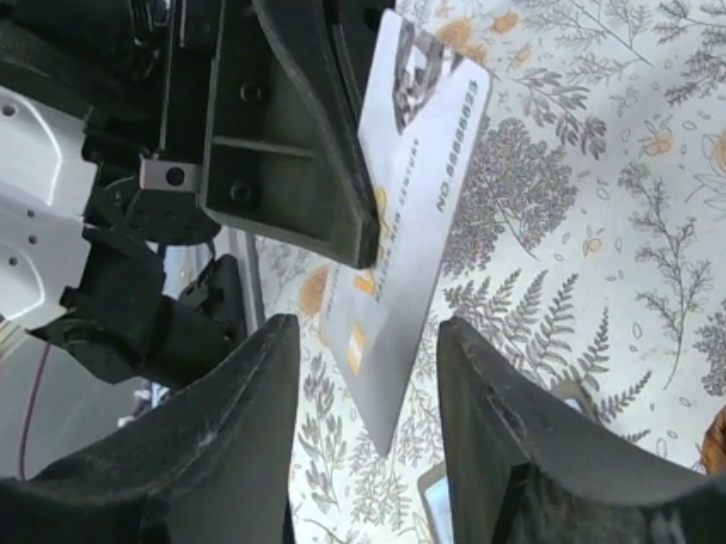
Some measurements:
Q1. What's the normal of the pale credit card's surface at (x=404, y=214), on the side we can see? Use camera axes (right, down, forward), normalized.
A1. (-0.92, -0.03, -0.38)

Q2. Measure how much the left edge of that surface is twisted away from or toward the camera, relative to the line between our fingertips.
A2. away by 66°

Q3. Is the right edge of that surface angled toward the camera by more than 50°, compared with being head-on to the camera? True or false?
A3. true

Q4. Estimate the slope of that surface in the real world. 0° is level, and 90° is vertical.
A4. 32°

